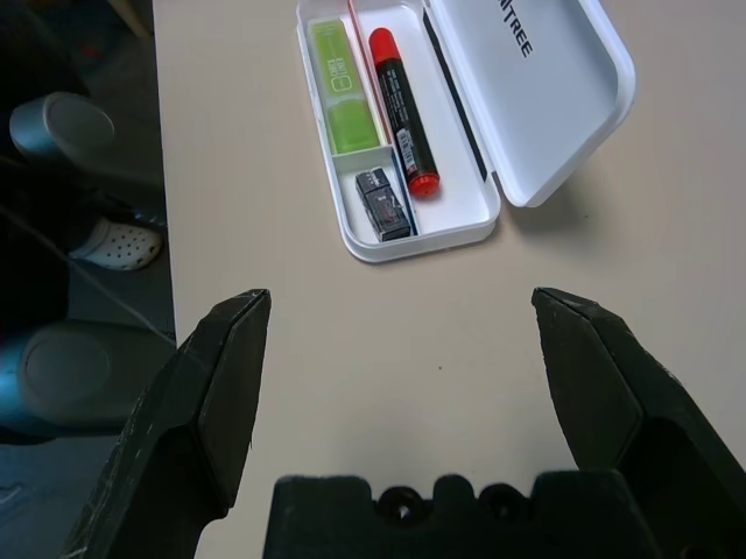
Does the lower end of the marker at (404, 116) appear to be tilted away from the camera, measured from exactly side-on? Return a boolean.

false

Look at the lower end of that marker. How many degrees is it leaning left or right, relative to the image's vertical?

17 degrees right

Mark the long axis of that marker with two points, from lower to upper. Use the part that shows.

(428, 196) and (378, 28)

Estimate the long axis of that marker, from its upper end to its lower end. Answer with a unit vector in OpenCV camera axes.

[0.20, 0.91, -0.37]

